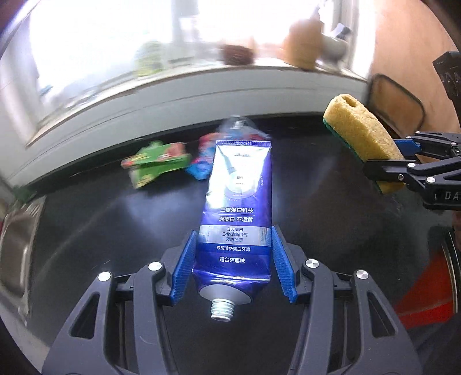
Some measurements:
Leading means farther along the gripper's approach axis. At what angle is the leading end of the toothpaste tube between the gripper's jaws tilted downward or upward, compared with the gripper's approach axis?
up by 45°
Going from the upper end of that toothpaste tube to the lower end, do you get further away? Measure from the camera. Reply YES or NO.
NO
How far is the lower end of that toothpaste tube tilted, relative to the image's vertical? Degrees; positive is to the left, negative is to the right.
6
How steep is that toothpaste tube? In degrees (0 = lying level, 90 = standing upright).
8°
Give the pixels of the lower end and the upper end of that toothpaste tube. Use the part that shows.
x=224, y=321 and x=244, y=138
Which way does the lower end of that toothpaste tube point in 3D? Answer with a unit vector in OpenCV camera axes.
[-0.11, 0.86, -0.49]
